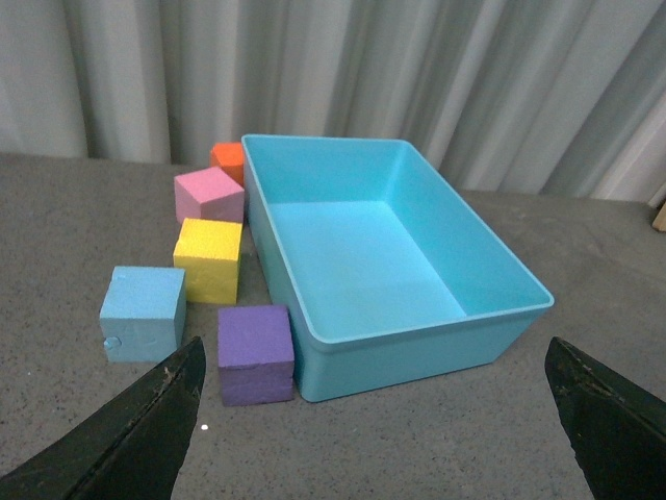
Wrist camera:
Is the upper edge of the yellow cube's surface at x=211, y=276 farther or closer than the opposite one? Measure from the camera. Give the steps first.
Normal (right, down, forward): [0.06, 0.63, -0.77]
Result: Closer.
